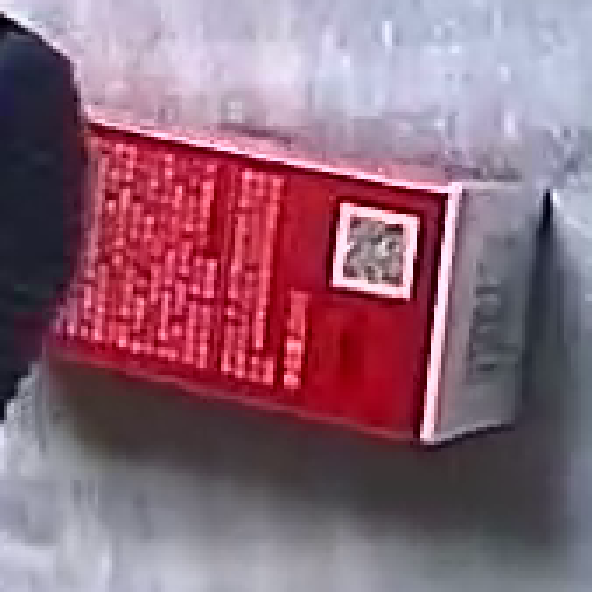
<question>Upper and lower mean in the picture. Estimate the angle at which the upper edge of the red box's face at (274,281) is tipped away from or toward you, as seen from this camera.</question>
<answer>3° toward</answer>
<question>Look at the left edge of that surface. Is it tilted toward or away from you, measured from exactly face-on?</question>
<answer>away</answer>
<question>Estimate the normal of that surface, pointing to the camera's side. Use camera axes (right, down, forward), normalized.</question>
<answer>[-0.43, 0.05, -0.90]</answer>
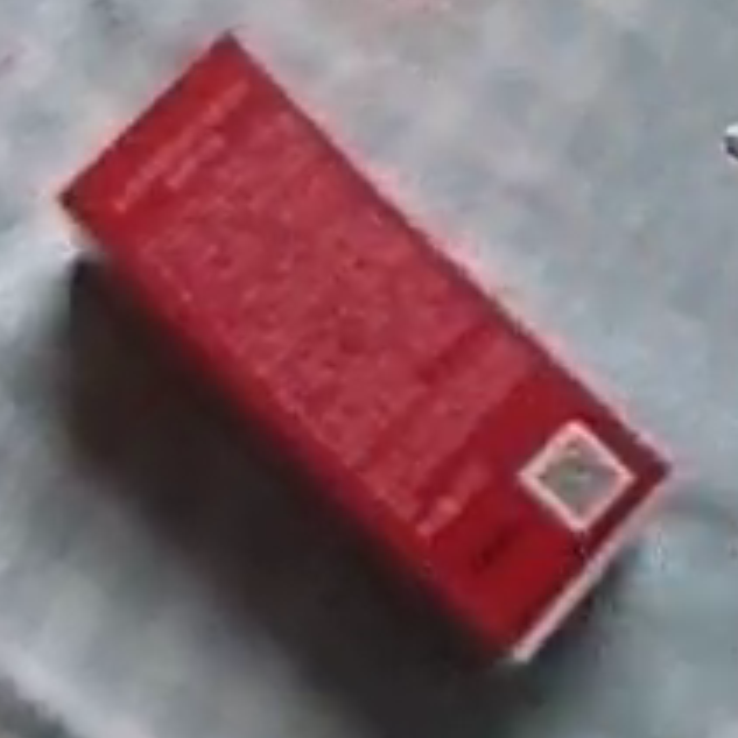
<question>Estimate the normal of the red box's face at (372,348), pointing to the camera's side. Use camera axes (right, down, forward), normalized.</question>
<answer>[0.03, -0.21, -0.98]</answer>
